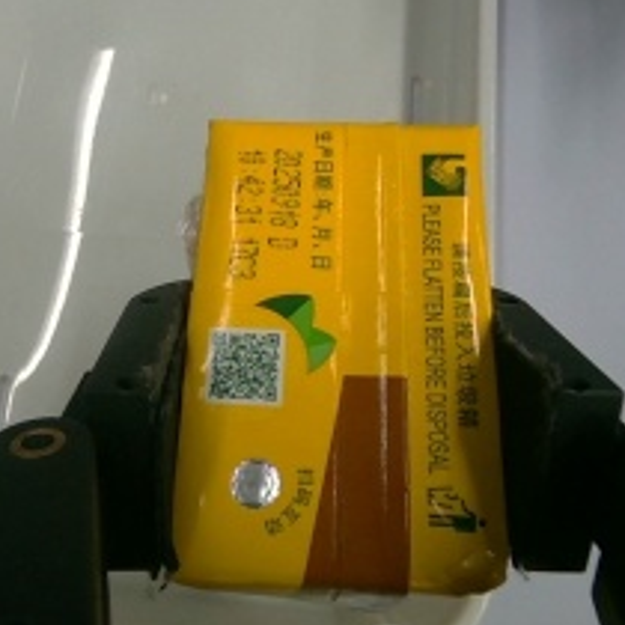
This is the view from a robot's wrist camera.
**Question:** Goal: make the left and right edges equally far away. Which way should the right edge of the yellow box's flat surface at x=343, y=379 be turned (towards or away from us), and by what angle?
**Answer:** turn it towards us by 6 degrees

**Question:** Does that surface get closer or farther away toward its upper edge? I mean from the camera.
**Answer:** farther away

